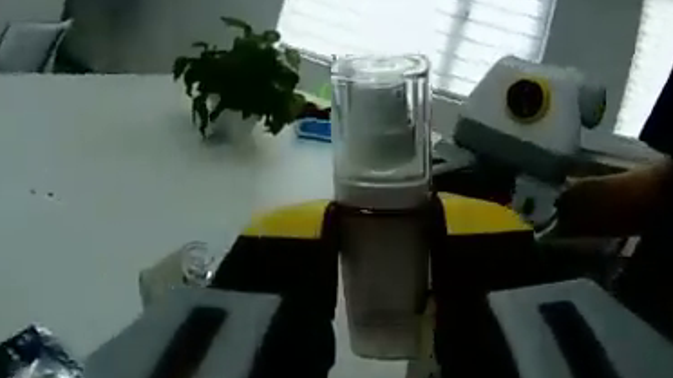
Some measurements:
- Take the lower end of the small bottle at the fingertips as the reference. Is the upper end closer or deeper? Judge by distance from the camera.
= closer
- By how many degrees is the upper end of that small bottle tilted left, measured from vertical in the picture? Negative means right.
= 0
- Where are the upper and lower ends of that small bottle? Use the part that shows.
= (x=382, y=57) and (x=385, y=359)
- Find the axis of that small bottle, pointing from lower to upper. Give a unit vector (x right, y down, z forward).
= x=-0.03, y=-0.93, z=-0.38
